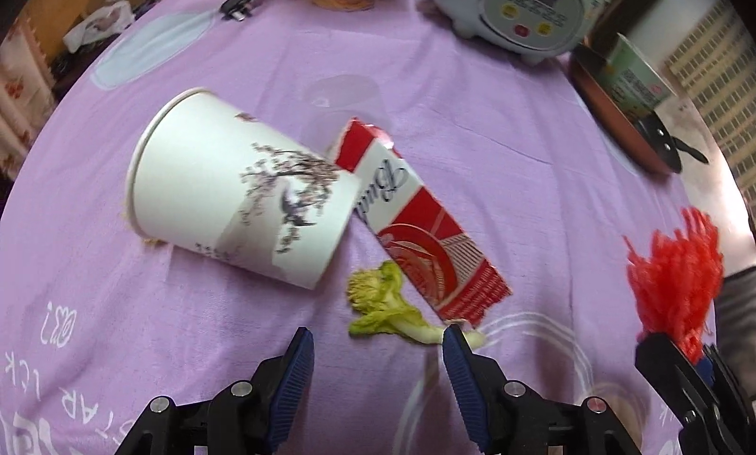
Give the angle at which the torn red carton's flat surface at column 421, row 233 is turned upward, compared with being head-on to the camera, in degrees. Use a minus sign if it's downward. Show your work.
Normal (right, down, forward): [-0.55, 0.25, -0.80]
Result: -17
